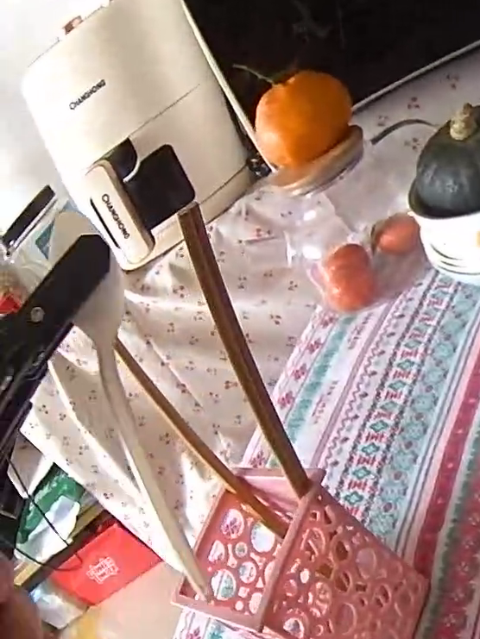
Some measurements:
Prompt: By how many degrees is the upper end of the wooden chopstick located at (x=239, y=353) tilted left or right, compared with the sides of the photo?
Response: left by 22°

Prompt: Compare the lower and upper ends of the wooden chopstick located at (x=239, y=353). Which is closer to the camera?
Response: upper

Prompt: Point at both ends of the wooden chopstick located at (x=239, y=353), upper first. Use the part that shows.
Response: (x=187, y=205) and (x=306, y=494)

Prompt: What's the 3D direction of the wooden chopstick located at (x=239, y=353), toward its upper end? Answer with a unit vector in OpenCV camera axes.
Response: [-0.34, -0.78, -0.52]

